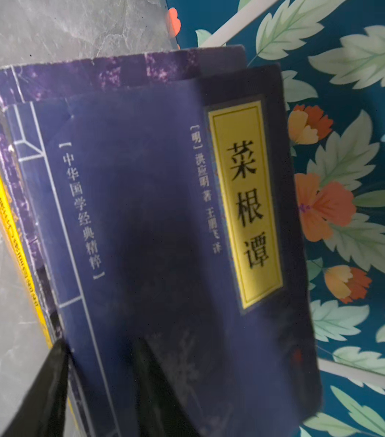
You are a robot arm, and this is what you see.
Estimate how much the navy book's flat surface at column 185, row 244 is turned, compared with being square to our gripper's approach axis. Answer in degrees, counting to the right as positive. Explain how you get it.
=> Normal (right, down, forward): x=0.67, y=0.02, z=-0.74
Fingers: x=-0.32, y=-0.47, z=0.82
Result: 23
